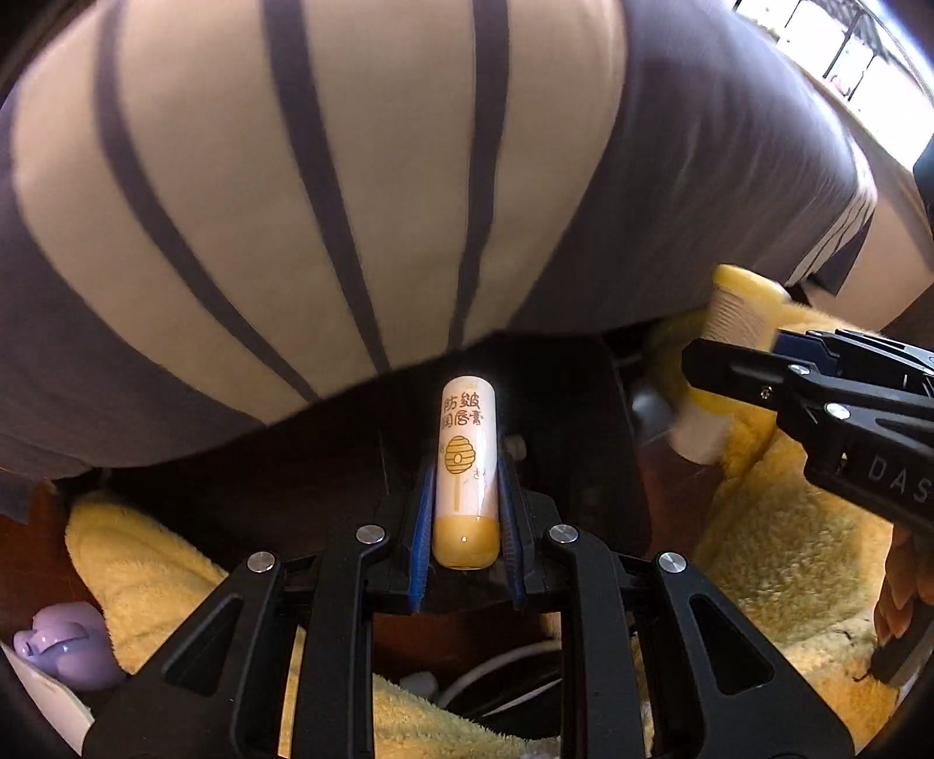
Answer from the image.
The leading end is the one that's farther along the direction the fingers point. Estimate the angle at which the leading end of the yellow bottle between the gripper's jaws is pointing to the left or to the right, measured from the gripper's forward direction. right by 1°
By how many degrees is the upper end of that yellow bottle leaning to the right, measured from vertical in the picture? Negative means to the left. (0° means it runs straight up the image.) 1
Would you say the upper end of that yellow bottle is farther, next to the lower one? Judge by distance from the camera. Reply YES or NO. YES
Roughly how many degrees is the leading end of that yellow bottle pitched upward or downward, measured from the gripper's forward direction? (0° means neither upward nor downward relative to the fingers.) up by 35°
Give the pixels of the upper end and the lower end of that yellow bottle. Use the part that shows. (467, 376) and (465, 569)
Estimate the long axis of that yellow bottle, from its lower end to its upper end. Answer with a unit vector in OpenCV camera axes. [0.01, -0.78, 0.63]
